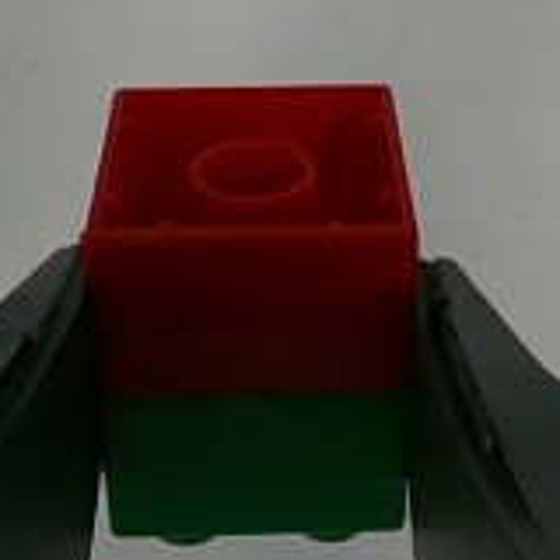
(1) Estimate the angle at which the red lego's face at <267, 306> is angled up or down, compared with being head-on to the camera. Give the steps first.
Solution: Normal (right, down, forward): (0.01, 0.56, -0.83)
Result: 35 degrees down.
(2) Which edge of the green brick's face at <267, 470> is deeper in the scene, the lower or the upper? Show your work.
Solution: Normal (right, down, forward): (0.00, 0.57, -0.82)
Result: The lower edge.
